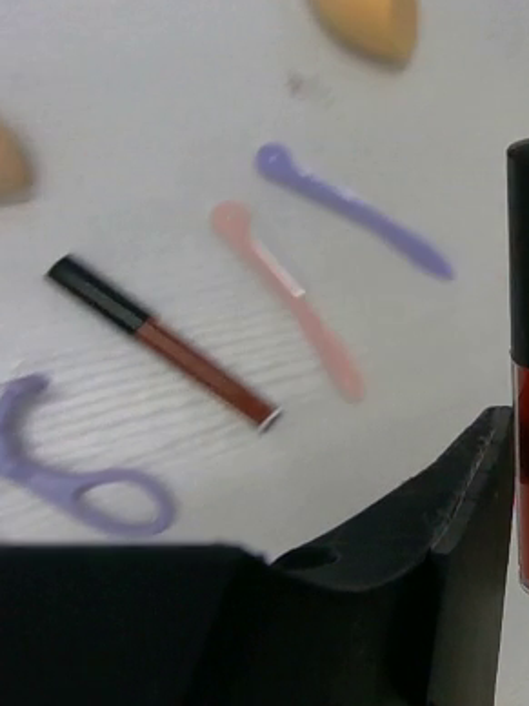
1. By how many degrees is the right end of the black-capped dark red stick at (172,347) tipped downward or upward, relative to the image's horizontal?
36 degrees downward
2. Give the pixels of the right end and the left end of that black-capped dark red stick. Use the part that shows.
(273,421) and (56,263)
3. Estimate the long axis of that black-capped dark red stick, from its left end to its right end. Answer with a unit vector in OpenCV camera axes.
[0.77, 0.63, 0.00]
